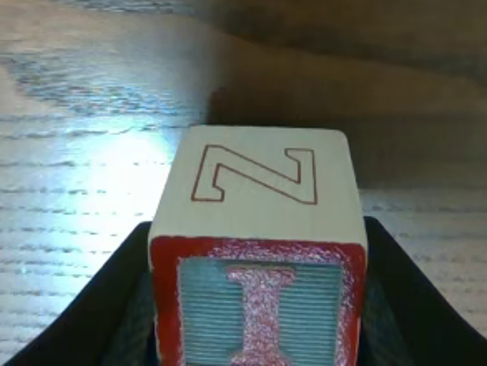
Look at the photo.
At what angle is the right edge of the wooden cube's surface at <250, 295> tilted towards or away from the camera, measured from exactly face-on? towards the camera by 3°
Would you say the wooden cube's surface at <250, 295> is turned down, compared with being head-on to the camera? yes
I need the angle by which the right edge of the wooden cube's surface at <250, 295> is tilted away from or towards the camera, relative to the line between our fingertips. towards the camera by 2°
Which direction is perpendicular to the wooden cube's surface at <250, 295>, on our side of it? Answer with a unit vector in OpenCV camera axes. x=-0.05, y=0.52, z=-0.85
